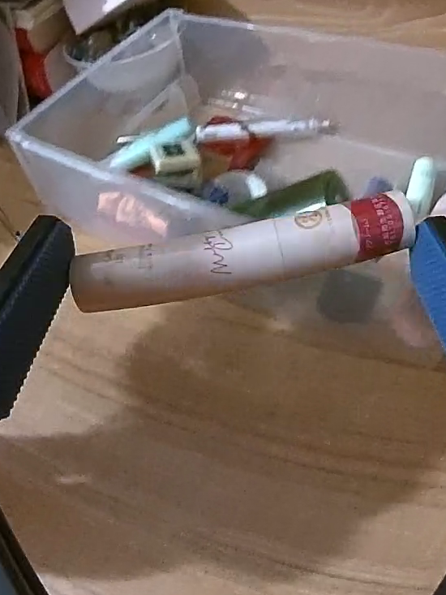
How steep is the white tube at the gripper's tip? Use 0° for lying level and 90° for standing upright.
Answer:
0°
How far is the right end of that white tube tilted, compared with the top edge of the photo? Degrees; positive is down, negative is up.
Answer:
-12
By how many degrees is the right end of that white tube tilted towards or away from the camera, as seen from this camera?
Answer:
1° towards
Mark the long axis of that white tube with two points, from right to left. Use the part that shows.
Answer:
(412, 213) and (71, 288)
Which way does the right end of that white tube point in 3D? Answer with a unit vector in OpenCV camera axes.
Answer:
(0.98, -0.21, -0.07)
